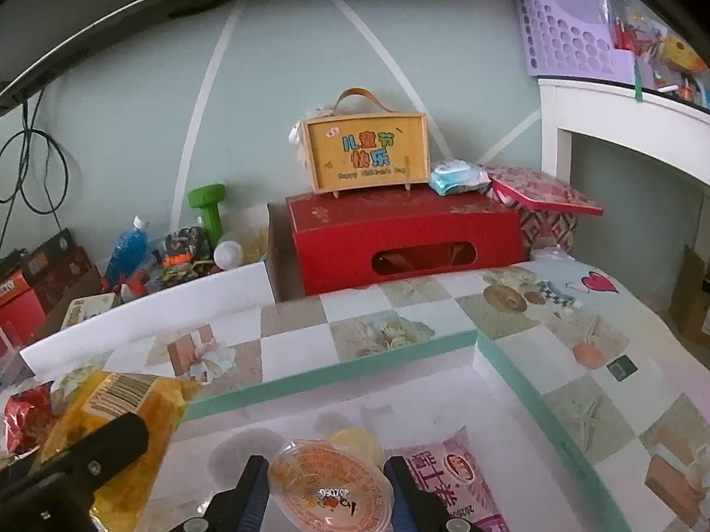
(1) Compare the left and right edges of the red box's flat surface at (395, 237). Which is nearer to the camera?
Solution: the left edge
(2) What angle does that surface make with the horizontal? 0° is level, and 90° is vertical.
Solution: 69°
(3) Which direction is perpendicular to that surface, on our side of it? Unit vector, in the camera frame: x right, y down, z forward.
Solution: x=0.18, y=0.05, z=-0.98
